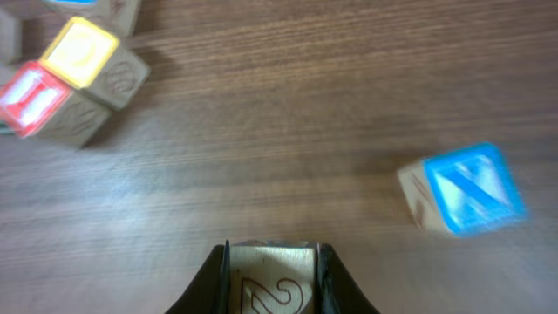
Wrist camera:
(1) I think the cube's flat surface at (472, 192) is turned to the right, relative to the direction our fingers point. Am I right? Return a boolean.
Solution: False
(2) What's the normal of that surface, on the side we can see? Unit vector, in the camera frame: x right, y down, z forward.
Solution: x=-0.12, y=-0.14, z=-0.98
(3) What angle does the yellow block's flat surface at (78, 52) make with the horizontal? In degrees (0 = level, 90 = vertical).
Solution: 1 degree
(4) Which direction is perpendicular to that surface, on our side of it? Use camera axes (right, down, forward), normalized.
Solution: x=-0.06, y=-0.17, z=-0.98
